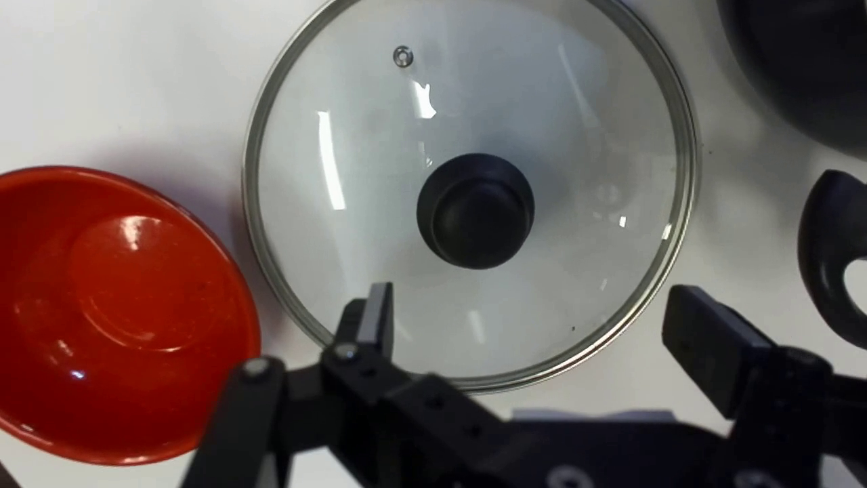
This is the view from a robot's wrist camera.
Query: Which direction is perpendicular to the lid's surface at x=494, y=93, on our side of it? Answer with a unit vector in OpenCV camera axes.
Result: (0.04, 0.33, -0.94)
